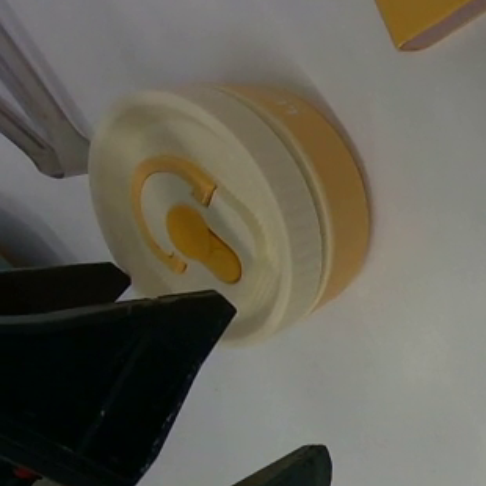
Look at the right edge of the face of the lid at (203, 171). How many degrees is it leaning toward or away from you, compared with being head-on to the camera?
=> 46° toward me
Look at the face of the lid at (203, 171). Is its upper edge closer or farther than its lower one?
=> closer
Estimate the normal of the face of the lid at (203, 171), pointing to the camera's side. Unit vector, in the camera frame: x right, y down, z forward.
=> (-0.67, 0.24, -0.70)
